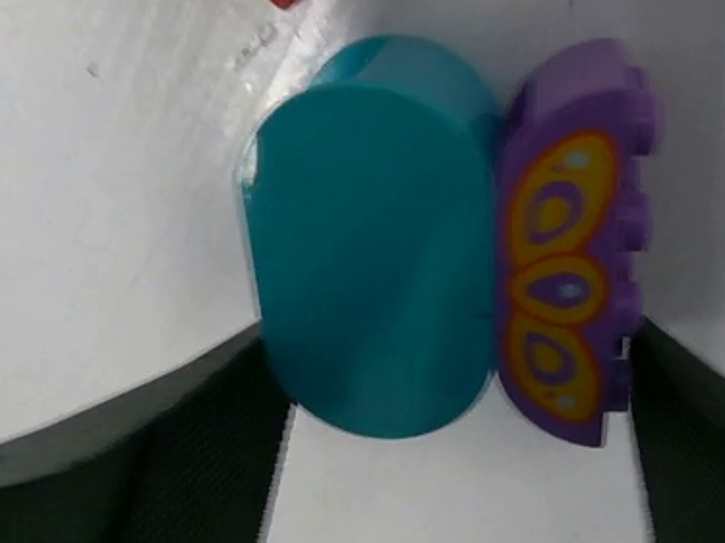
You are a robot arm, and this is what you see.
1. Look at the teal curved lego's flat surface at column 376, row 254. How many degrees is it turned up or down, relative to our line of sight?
Down by 27°.
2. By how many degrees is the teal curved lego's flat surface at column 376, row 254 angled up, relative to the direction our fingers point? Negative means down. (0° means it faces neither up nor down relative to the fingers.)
25
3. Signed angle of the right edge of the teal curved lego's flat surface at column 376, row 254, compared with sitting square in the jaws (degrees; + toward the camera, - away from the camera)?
6
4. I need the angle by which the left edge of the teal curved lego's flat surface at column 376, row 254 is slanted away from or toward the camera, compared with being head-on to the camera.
Away by 16°.
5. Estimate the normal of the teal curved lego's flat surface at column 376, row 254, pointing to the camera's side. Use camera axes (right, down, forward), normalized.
x=-0.26, y=0.46, z=-0.85
